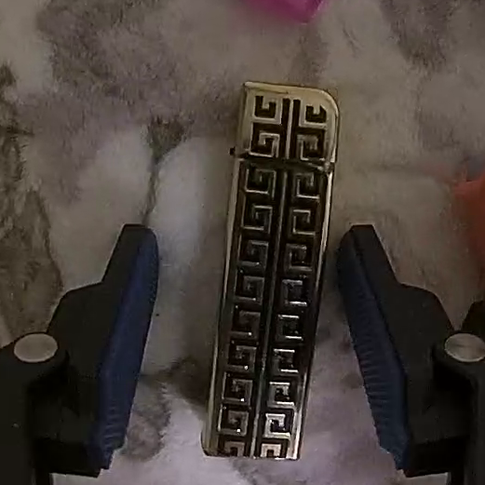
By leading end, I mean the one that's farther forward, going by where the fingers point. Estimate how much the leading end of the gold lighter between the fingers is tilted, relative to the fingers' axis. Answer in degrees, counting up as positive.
67
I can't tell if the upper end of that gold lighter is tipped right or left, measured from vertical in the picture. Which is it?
right
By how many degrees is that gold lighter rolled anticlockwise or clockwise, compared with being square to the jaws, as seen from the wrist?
clockwise by 8°
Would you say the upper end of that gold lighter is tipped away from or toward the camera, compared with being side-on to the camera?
toward
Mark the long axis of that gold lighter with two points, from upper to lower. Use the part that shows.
column 299, row 86 and column 245, row 461
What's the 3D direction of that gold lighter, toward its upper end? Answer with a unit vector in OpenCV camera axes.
x=0.13, y=-0.98, z=-0.12
